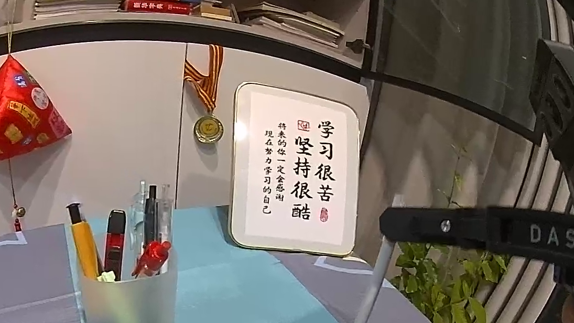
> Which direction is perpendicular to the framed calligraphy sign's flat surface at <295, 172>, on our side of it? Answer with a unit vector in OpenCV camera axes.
(0.35, -0.19, -0.92)
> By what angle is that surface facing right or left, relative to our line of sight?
Right by 22°
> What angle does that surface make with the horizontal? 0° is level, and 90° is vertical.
65°
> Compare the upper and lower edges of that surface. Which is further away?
Upper
